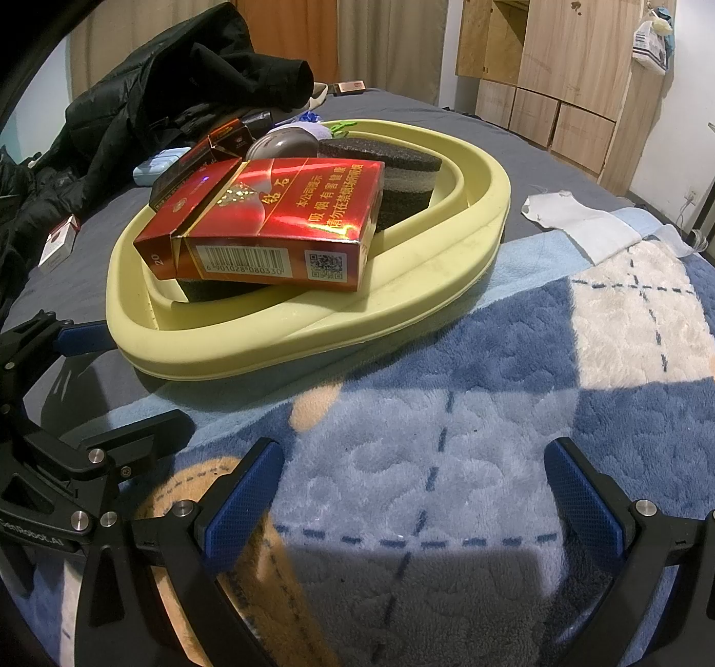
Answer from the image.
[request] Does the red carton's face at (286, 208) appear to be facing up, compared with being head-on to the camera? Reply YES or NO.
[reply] YES
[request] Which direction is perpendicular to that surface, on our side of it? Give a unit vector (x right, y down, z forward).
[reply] (0.00, -0.55, -0.84)
